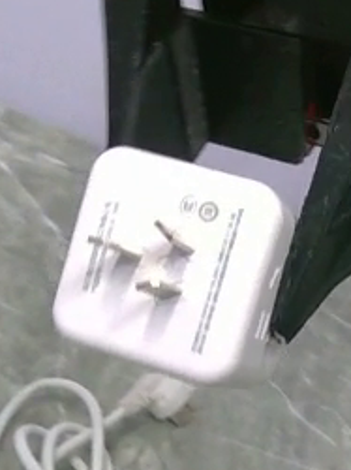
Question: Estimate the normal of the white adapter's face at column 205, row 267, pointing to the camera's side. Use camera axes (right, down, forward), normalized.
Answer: [-0.33, -0.21, -0.92]

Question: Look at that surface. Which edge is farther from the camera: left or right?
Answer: left

